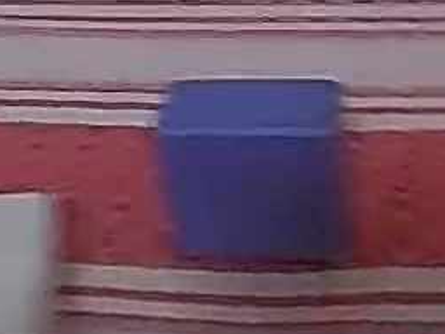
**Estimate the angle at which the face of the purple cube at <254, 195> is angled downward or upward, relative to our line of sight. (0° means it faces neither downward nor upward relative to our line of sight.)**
Downward by 37°.

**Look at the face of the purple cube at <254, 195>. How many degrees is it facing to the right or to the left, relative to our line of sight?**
To the left by 11°.

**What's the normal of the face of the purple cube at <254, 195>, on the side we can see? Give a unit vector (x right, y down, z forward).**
[-0.18, 0.58, -0.80]

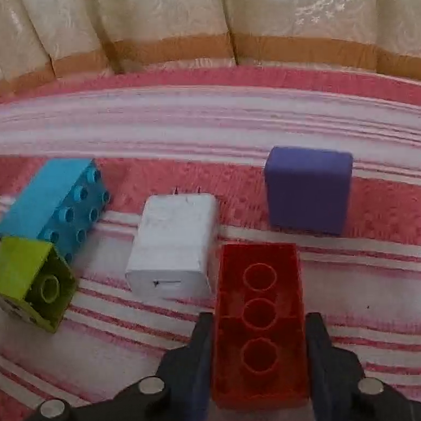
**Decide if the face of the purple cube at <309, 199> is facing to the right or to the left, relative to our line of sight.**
To the left.

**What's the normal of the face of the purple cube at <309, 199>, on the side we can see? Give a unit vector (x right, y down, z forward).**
[-0.34, 0.64, -0.69]

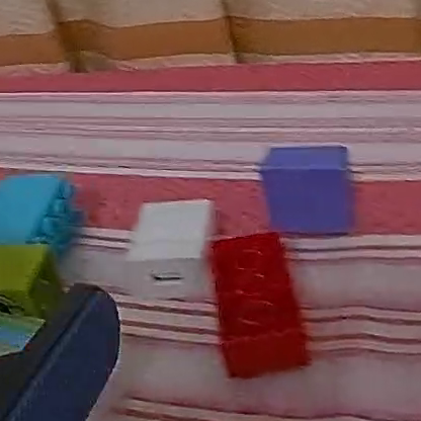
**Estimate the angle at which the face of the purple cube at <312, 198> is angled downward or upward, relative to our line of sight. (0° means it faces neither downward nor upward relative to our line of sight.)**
Downward by 30°.

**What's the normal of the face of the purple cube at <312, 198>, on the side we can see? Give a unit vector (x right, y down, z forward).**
[-0.30, 0.51, -0.81]

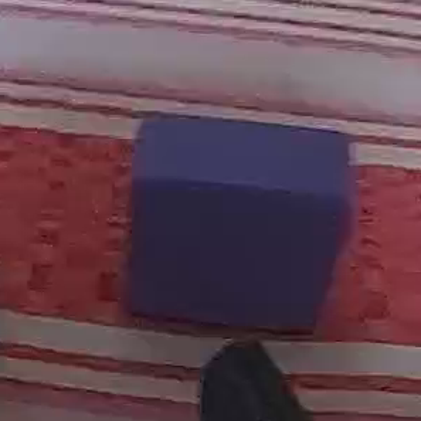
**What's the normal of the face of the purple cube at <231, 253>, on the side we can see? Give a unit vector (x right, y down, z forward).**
[-0.06, 0.68, -0.73]

